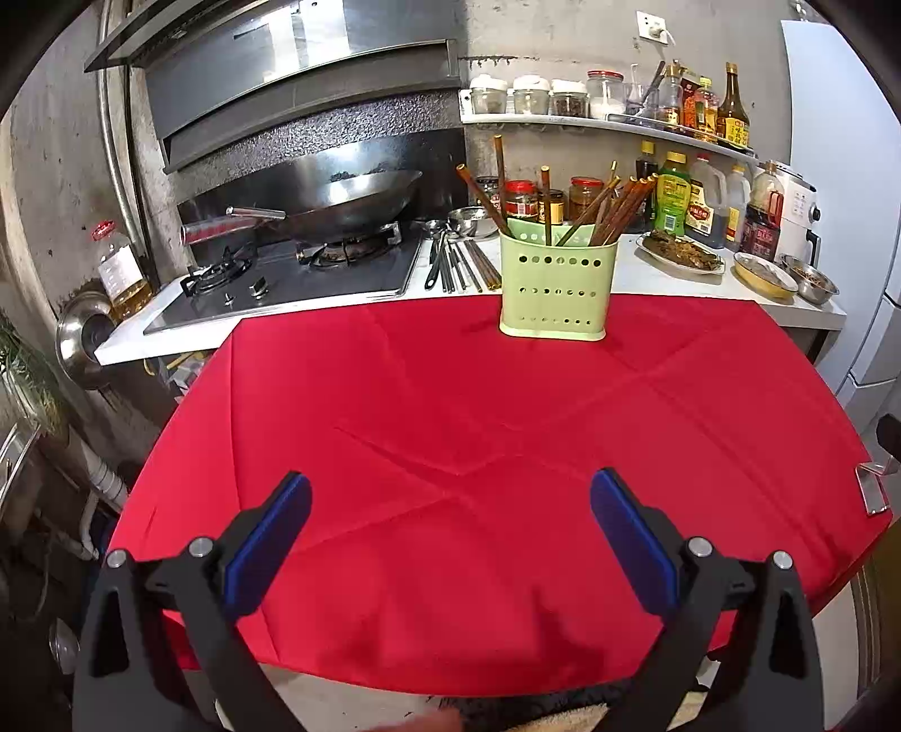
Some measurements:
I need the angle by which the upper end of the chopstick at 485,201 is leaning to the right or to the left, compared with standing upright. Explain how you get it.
Ends: upper 457,165; lower 511,238
Axis, lower to upper (right, down, forward): (-0.55, -0.39, -0.74)
Up: (-0.08, -0.76, -0.64)
Result: left by 29°

